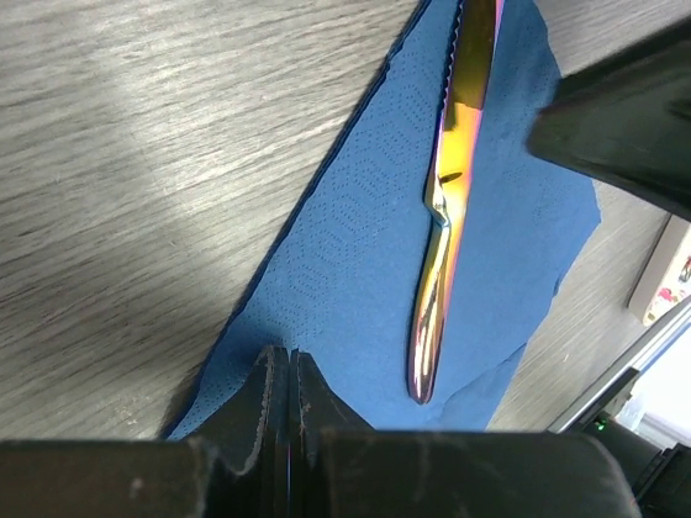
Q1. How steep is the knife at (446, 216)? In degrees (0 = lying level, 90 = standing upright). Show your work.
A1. Ends: lower (418, 402); upper (476, 0)
Axis, upper to lower (right, down, forward): [-0.02, 0.87, 0.49]
Up: [0.66, 0.40, -0.63]
Result: 1 deg.

